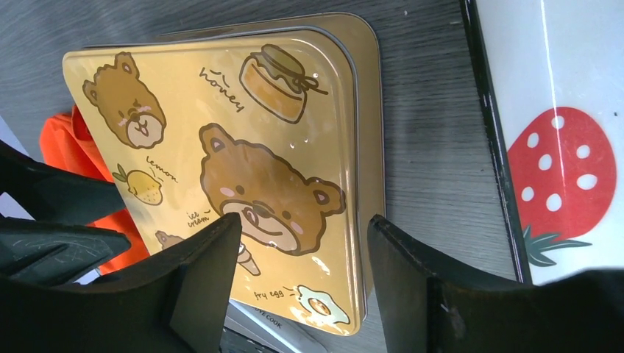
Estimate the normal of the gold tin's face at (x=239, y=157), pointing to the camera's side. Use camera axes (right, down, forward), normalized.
x=-0.44, y=0.50, z=-0.74
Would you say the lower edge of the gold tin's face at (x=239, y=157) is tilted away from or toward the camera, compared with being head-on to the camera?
away
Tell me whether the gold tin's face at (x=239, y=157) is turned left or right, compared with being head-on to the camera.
left
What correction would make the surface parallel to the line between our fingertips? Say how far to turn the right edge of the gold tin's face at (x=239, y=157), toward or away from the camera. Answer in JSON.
{"turn": "away", "degrees": 27}
